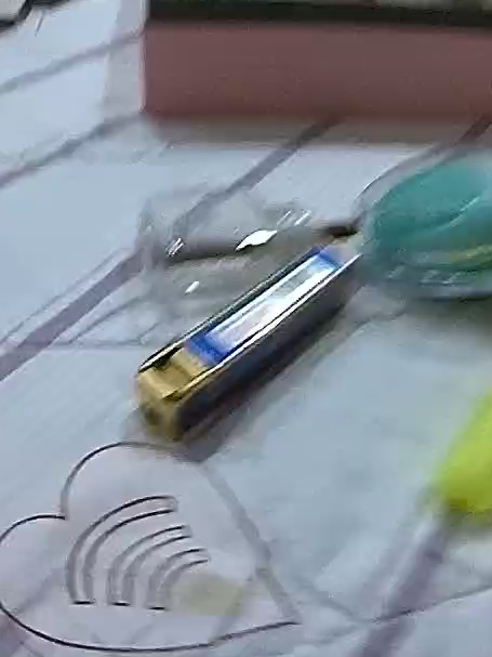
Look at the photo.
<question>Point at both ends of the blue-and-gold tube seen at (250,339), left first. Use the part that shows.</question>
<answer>(142,420) and (355,253)</answer>
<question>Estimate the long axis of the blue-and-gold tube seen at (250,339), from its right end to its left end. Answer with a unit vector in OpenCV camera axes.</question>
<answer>(-0.68, 0.53, -0.51)</answer>
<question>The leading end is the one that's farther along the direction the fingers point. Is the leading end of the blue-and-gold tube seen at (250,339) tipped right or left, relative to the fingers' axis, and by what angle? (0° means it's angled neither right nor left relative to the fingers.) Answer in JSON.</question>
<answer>{"direction": "right", "degrees": 46}</answer>
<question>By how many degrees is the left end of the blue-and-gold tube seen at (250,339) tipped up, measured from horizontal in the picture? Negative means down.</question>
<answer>-38</answer>
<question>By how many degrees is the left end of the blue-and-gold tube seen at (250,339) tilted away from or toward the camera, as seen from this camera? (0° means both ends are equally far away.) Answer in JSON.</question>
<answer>{"direction": "toward", "degrees": 32}</answer>
